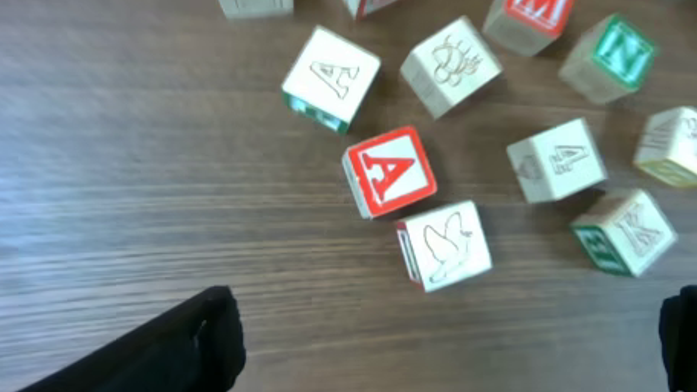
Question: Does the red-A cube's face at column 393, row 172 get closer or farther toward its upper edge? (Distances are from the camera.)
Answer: Farther.

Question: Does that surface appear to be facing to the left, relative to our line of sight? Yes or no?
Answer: No.

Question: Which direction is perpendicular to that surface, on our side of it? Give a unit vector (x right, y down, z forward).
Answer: [0.08, -0.10, -0.99]

